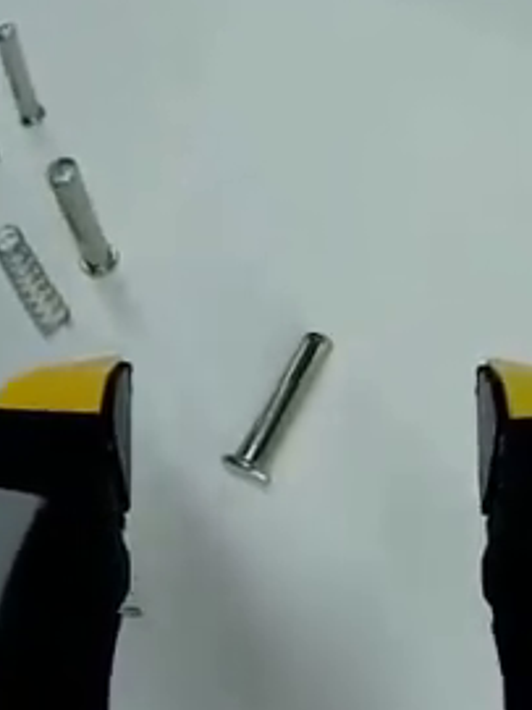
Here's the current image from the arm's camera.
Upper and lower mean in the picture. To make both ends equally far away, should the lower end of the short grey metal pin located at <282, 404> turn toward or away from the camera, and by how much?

turn it away from the camera by 21 degrees

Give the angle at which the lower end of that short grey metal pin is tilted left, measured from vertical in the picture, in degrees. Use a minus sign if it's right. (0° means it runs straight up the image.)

29

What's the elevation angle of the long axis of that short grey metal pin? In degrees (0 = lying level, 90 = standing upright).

1 degree

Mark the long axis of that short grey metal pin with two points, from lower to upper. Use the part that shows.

<242, 474> and <320, 333>

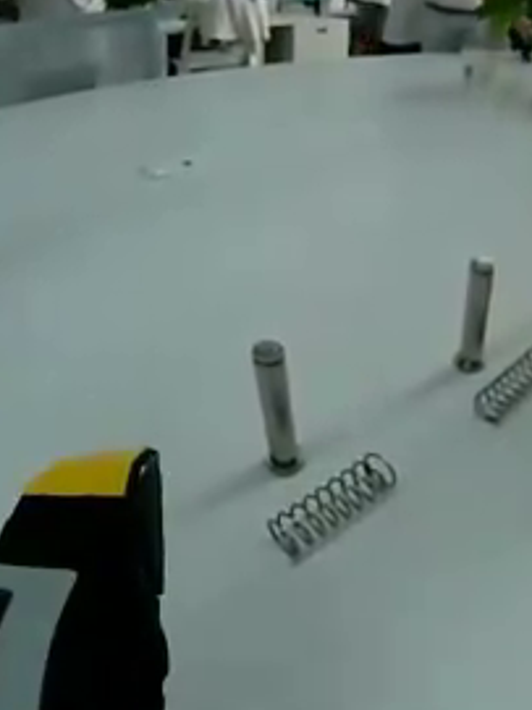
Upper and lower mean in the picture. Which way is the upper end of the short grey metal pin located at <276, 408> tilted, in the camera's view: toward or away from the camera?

toward

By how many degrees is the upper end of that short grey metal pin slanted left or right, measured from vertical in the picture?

left by 9 degrees

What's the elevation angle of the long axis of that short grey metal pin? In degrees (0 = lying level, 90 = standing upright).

89 degrees

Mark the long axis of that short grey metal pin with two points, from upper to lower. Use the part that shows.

<267, 341> and <287, 475>

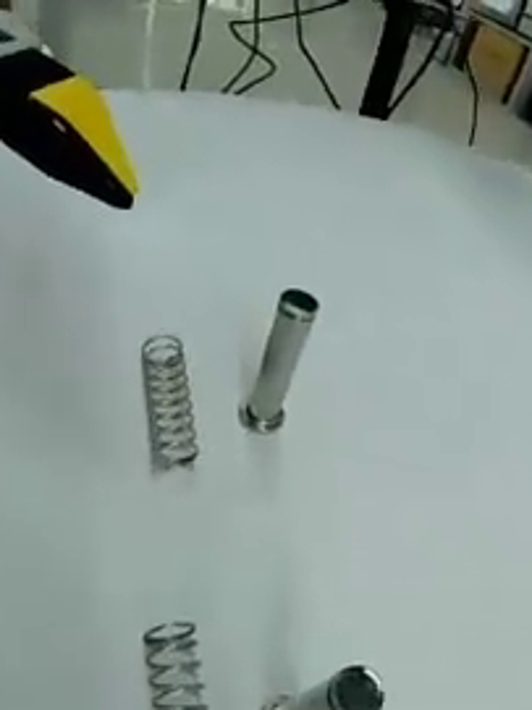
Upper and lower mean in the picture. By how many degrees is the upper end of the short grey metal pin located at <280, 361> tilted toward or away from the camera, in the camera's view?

toward by 42 degrees

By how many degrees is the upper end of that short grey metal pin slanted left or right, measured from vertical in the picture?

right by 19 degrees

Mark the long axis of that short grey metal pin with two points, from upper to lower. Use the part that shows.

<303, 291> and <256, 431>

